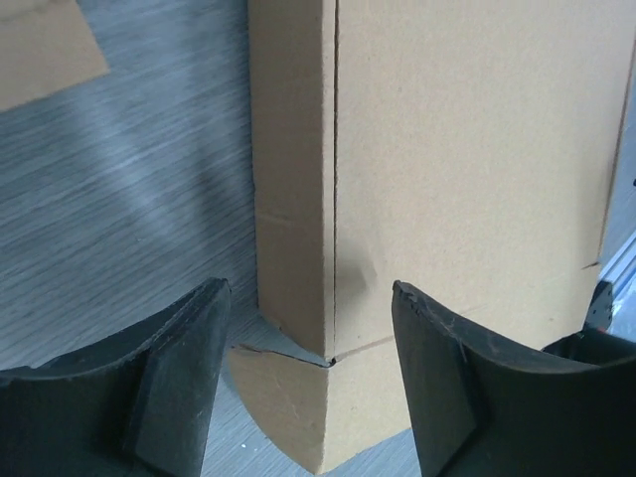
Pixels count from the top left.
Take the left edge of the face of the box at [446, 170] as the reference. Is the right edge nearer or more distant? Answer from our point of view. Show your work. Normal (right, down, forward): x=0.57, y=0.19, z=-0.80
Result: more distant
